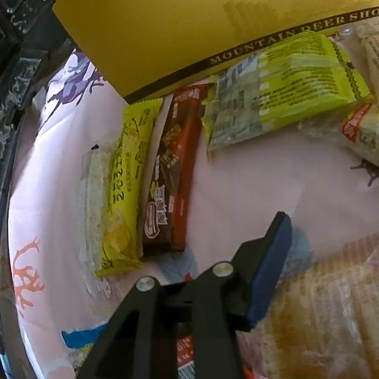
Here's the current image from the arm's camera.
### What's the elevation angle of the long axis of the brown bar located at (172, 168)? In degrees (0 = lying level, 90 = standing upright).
0 degrees.

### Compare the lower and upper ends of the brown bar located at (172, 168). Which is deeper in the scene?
The upper end.

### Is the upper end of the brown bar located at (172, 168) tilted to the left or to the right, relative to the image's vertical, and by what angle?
9 degrees to the right.

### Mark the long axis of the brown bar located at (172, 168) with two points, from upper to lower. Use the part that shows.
(194, 78) and (164, 260)

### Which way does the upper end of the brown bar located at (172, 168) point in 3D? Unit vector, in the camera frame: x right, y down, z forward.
x=0.13, y=-0.93, z=0.34

